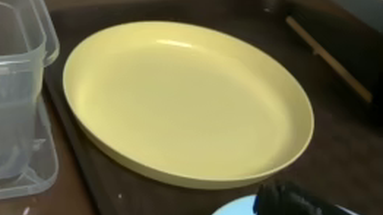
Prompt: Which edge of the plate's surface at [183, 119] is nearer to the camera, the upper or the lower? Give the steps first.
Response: Normal (right, down, forward): [0.22, -0.74, -0.63]
Result: Lower

